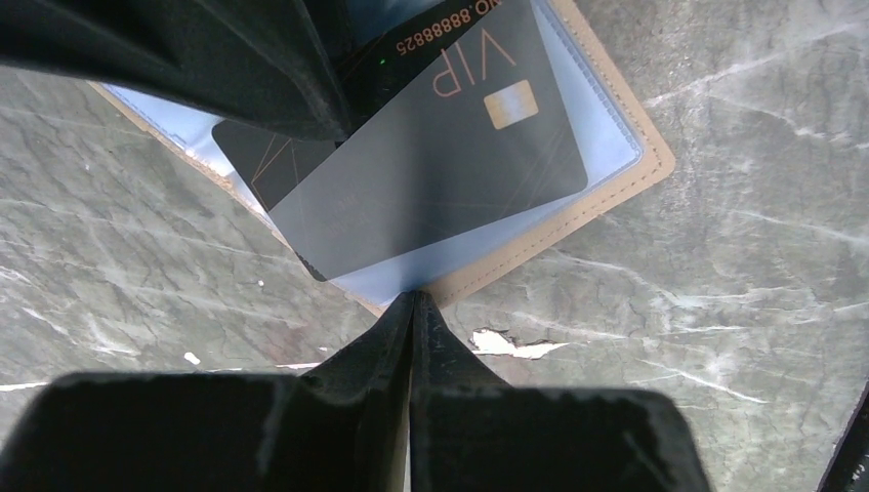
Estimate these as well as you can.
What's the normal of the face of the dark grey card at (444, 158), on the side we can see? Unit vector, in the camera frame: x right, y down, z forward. (-0.08, 0.56, -0.82)
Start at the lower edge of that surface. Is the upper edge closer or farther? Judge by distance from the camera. closer
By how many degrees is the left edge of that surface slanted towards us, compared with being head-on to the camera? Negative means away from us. -4
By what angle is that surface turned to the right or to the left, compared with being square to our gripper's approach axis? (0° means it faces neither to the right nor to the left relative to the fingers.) 4° to the left
